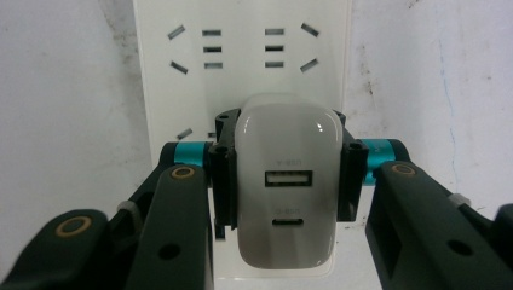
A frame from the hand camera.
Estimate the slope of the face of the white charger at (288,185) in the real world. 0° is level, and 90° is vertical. 1°
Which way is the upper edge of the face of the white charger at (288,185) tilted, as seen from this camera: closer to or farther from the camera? closer
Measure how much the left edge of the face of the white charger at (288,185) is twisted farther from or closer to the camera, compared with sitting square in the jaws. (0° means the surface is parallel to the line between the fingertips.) farther by 1°
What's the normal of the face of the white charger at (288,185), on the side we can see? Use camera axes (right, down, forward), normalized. [-0.02, 0.24, -0.97]
